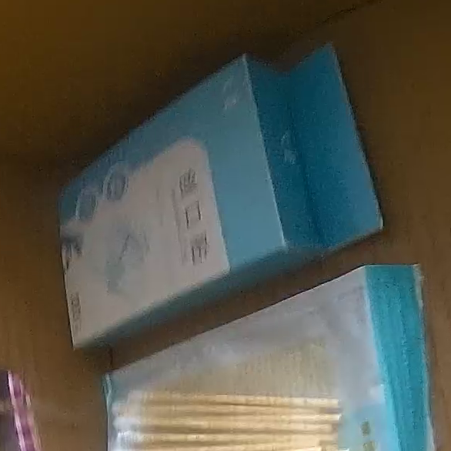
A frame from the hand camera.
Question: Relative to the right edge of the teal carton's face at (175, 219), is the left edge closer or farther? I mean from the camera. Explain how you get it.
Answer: Normal (right, down, forward): (-0.65, -0.12, -0.75)
Result: Farther.

